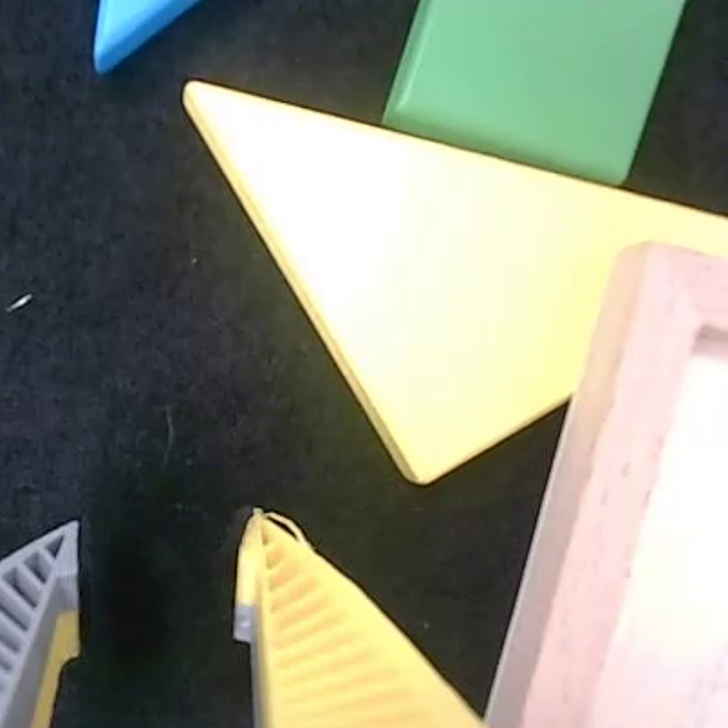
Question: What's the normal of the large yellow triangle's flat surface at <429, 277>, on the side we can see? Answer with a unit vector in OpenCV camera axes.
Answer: [0.21, -0.01, -0.98]

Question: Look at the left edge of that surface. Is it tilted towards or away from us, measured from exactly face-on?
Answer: towards us

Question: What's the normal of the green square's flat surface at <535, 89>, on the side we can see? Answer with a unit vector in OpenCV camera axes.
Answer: [0.23, 0.01, -0.97]

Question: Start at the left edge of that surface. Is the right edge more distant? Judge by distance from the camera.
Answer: yes

